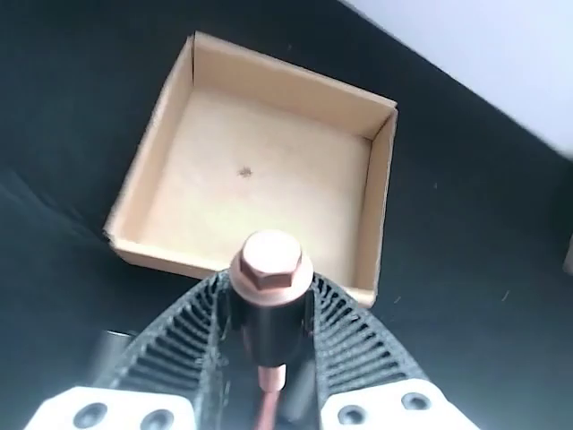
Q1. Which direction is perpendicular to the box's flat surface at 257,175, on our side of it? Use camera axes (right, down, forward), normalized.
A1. [0.20, -0.34, -0.92]

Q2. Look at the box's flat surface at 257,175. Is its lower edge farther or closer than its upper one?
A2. closer

